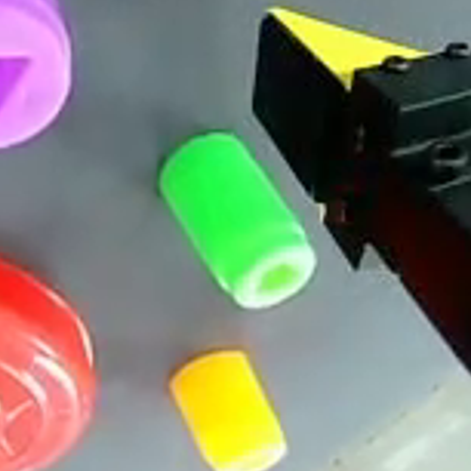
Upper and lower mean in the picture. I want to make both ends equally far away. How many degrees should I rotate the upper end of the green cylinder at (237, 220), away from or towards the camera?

Turn it towards the camera by 37 degrees

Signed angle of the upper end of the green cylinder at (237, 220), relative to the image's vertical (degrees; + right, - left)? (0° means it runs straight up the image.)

-32

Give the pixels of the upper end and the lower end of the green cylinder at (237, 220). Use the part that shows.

(188, 141) and (287, 298)

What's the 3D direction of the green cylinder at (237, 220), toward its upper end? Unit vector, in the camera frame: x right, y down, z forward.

x=-0.42, y=-0.70, z=0.58

